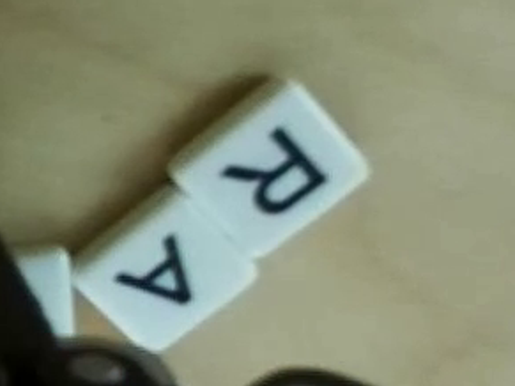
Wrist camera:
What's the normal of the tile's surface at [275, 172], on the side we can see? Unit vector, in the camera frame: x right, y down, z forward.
(0.35, 0.44, -0.83)
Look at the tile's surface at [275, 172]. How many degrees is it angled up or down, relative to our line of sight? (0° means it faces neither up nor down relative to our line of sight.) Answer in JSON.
{"direction": "down", "degrees": 27}
